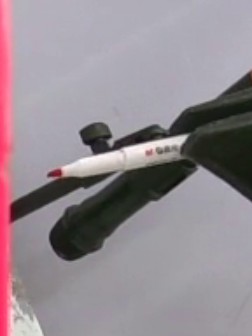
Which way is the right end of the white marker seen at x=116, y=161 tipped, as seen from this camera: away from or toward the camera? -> Away from the camera
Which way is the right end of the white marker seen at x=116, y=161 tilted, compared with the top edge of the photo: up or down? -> Up
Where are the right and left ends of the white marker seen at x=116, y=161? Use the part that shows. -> x=187, y=146 and x=48, y=176
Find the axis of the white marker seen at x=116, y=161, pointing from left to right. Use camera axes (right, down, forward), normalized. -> x=0.97, y=-0.17, z=0.19
